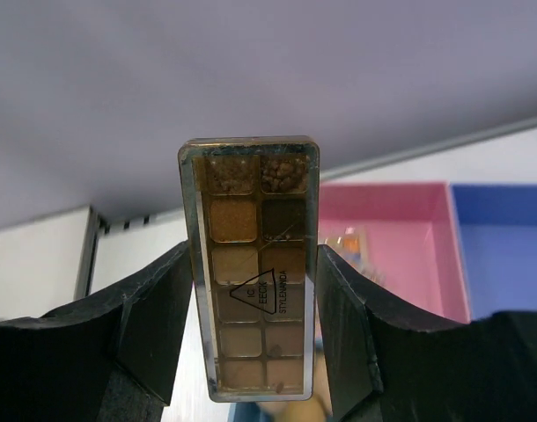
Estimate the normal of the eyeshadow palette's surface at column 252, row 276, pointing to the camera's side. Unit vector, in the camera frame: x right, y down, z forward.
x=0.01, y=0.33, z=-0.94
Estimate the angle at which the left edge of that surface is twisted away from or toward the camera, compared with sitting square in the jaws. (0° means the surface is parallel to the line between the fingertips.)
1° toward
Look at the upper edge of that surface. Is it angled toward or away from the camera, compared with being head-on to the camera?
toward
